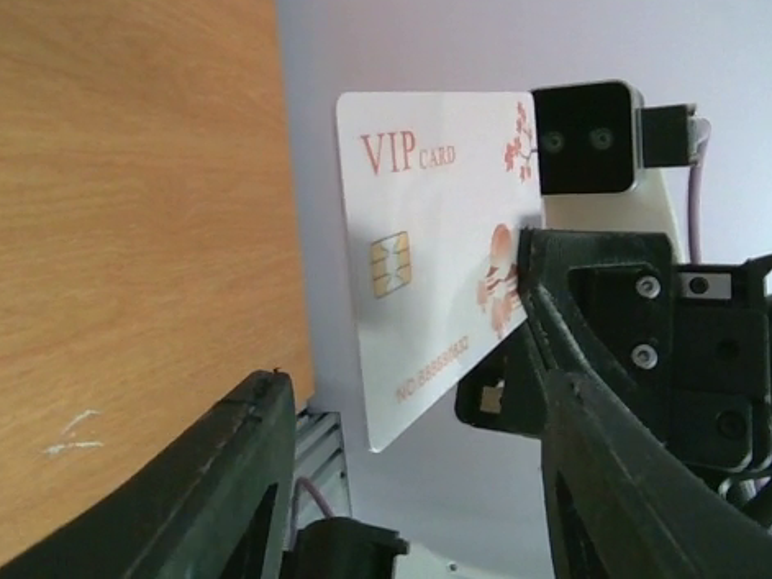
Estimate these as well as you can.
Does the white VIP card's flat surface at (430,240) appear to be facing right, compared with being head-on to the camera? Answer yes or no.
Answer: Yes.
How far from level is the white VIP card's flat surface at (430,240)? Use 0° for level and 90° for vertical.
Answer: 16°.
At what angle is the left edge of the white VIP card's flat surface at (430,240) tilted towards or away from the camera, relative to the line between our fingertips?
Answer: Towards the camera by 62°.
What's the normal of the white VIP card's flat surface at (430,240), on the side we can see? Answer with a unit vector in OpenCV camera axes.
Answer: [0.86, 0.02, -0.52]
